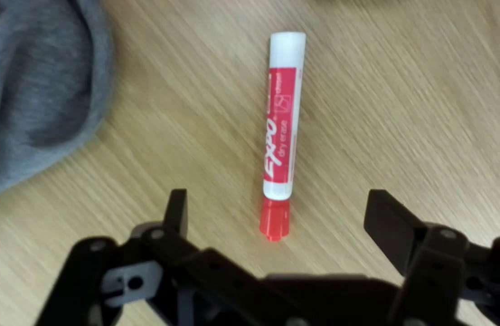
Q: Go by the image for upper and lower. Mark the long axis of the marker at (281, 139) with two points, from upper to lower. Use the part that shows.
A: (290, 31) and (272, 241)
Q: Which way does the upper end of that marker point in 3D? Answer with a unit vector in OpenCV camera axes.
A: [0.06, -0.96, -0.27]
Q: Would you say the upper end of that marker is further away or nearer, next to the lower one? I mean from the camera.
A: Nearer
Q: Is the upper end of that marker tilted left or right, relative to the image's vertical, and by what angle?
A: Right by 5°
